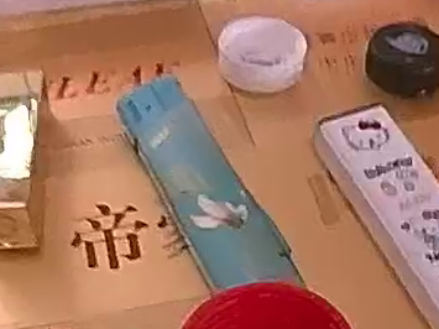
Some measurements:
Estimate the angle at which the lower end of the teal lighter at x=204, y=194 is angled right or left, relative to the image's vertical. 30° right
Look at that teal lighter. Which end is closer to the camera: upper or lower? the lower end
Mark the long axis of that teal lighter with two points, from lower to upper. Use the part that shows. x=269, y=304 and x=140, y=83
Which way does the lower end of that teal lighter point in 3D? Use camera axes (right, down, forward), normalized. [0.44, 0.71, -0.55]
